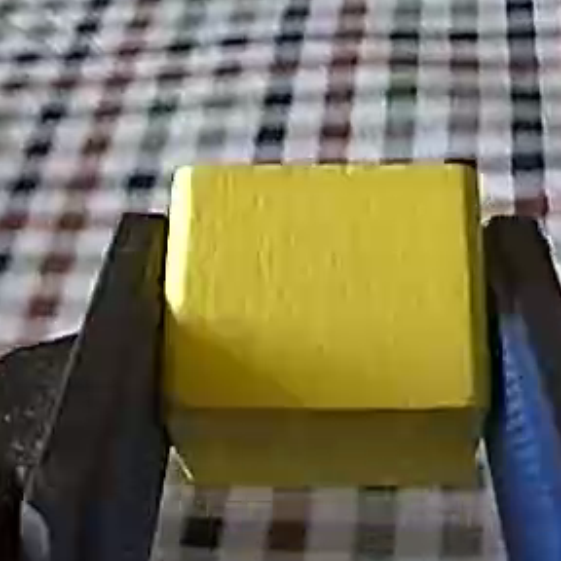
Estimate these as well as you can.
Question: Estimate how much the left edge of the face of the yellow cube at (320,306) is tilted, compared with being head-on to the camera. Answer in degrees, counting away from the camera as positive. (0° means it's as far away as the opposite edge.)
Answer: 0

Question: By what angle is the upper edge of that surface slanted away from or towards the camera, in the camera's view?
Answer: Away by 20°.

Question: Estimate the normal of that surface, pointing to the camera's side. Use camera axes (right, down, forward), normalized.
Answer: (-0.03, -0.36, -0.93)

